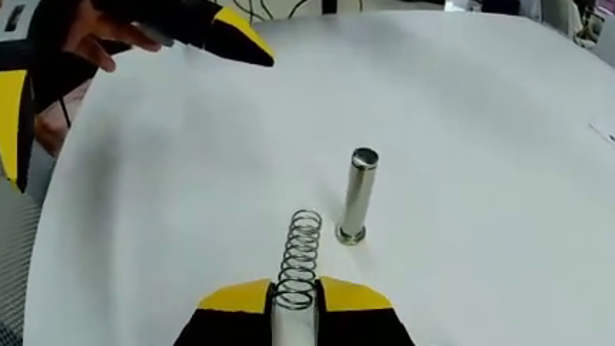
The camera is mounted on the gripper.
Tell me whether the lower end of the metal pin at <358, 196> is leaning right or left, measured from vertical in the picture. left
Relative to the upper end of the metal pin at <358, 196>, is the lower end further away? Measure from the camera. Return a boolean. true
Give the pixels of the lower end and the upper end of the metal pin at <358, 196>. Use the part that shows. <348, 244> and <367, 148>
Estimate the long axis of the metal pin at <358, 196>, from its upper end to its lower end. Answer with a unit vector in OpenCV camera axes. [0.00, 0.71, 0.70]
